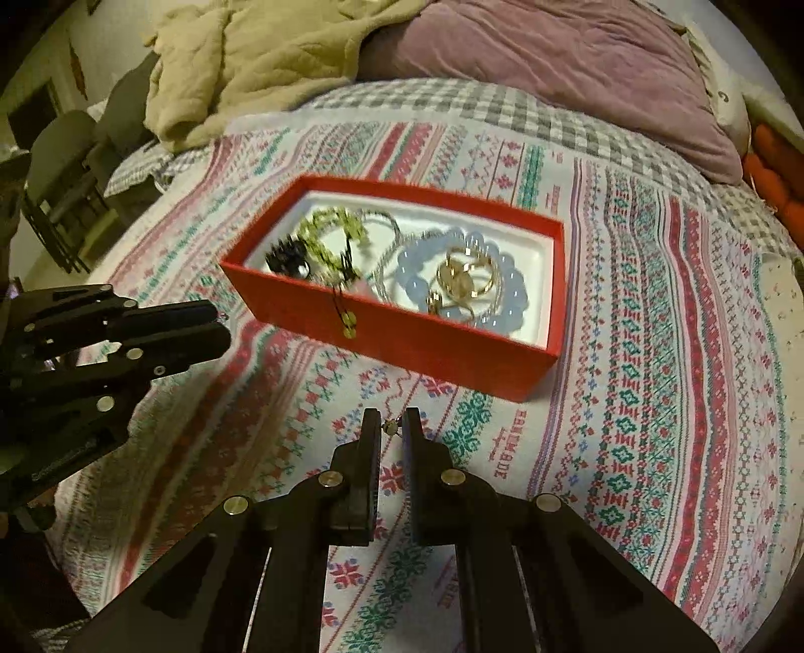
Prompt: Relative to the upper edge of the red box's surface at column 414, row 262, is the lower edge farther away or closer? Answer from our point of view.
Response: closer

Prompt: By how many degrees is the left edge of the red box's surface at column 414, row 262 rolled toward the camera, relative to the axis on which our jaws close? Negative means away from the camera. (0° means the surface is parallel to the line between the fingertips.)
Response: -5

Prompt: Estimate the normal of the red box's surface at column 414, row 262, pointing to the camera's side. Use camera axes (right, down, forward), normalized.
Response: (-0.06, -0.50, -0.86)

